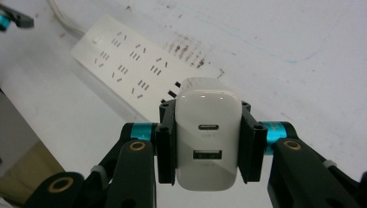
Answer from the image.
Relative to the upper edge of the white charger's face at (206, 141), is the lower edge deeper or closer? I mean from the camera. deeper
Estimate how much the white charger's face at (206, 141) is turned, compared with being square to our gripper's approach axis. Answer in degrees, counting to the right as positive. -1
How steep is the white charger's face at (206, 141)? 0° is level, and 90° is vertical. 33°
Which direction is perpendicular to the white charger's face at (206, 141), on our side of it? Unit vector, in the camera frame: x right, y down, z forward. x=-0.02, y=0.24, z=-0.97
